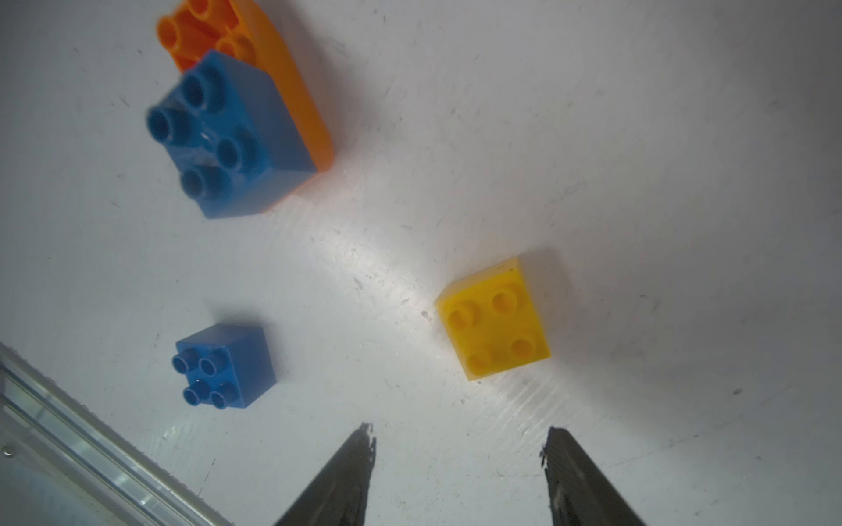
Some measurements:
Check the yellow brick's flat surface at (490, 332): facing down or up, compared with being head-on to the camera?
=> down
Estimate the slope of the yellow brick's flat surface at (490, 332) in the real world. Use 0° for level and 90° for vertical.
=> 9 deg
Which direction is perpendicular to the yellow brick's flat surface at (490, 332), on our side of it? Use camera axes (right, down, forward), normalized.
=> [-0.13, 0.19, -0.97]
